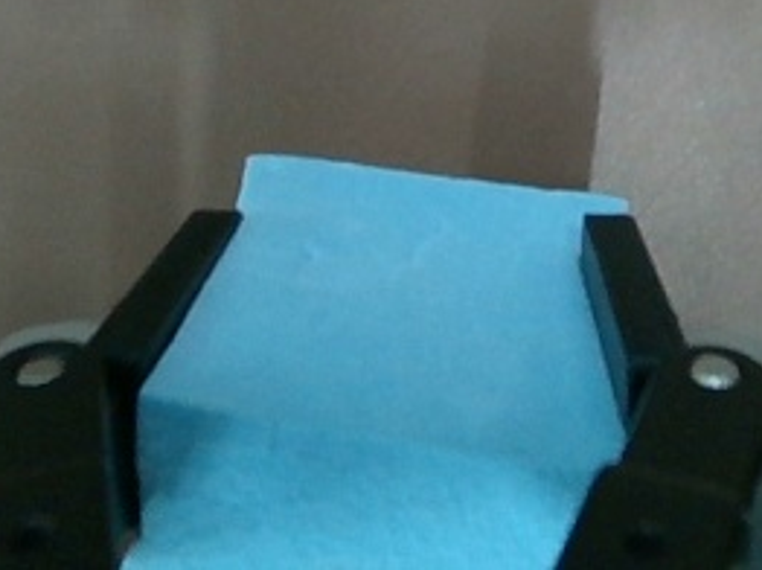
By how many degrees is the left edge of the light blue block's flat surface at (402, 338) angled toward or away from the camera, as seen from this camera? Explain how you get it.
Normal (right, down, forward): [0.05, -0.81, -0.59]
Result: 6 deg toward.
